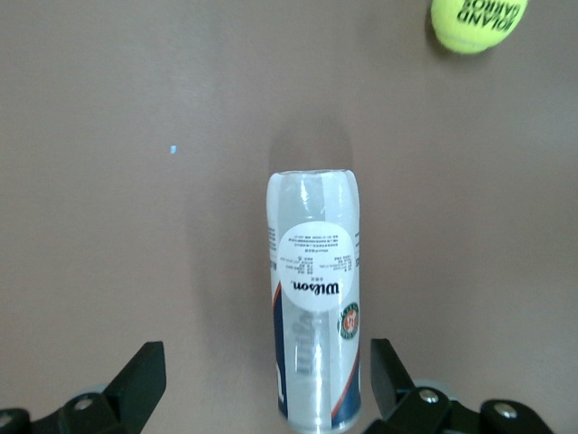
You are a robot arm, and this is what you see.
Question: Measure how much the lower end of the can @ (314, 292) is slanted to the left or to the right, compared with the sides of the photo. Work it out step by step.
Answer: Ends: lower (325, 433); upper (304, 170)
Result: right by 4°

